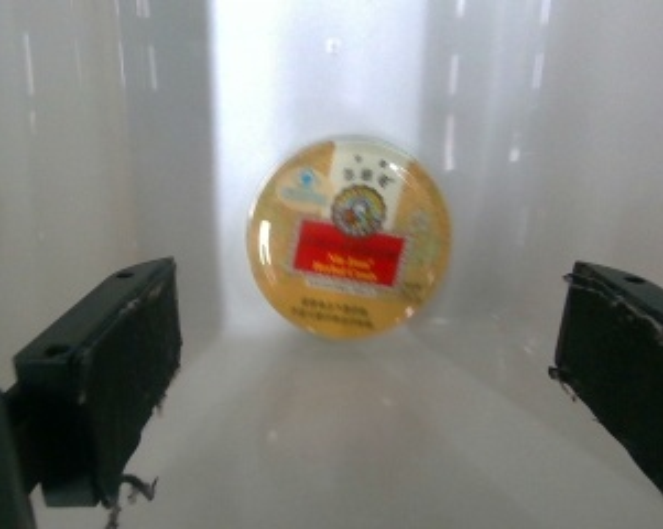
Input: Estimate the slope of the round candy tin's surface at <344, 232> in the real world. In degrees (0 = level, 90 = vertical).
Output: 2°.
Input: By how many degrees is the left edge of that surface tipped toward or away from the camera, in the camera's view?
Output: Toward the camera by 6°.
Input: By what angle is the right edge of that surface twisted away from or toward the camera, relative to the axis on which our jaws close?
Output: Away from the camera by 2°.
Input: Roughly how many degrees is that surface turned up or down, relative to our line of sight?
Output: Down by 11°.
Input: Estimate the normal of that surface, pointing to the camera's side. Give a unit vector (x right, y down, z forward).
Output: [0.07, 0.25, -0.97]
